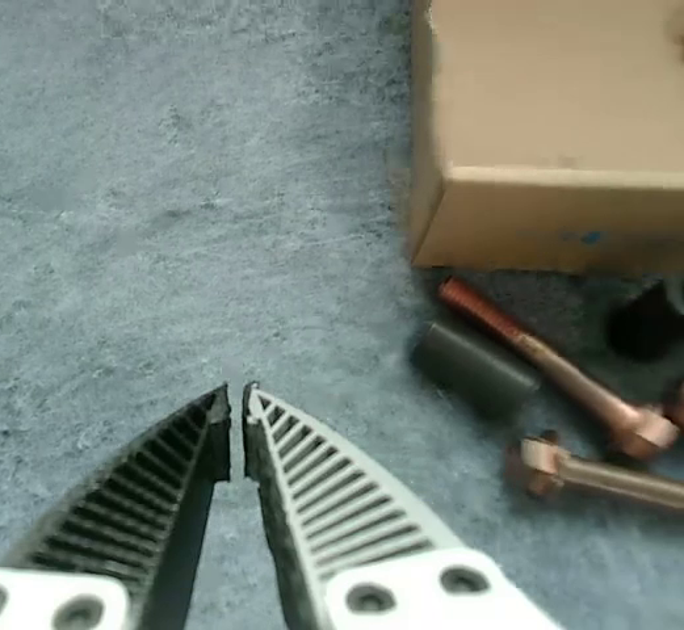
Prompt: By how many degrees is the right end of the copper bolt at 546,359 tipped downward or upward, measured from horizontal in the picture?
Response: 37° down

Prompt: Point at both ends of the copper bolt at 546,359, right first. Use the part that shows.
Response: 664,450 and 444,282

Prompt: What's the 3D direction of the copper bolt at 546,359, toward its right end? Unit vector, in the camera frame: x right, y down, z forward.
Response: [0.72, 0.63, -0.29]

